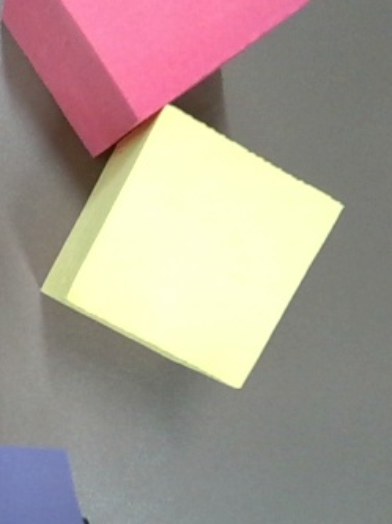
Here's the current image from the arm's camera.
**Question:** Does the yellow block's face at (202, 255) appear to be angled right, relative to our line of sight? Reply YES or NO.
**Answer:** YES

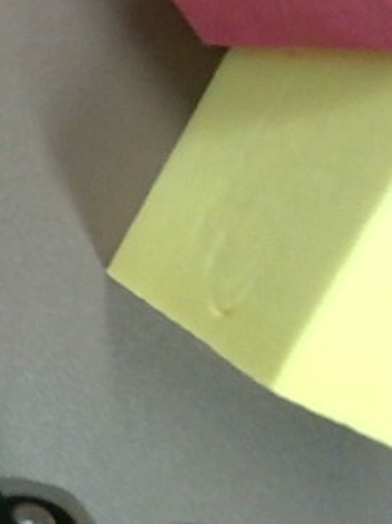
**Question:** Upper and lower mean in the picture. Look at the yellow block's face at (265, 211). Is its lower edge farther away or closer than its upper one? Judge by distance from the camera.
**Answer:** Closer

